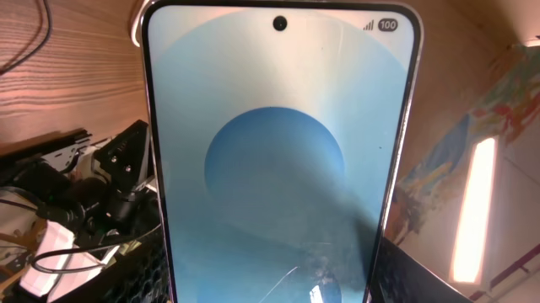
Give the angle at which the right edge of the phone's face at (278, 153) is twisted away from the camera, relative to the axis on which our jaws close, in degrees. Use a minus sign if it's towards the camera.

-2

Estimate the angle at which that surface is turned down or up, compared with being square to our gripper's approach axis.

8 degrees up

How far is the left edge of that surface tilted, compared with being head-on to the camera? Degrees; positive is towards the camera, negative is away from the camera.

0

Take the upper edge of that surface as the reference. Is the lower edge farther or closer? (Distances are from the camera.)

farther

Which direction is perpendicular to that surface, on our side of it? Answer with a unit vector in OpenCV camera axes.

[-0.03, 0.31, -0.95]

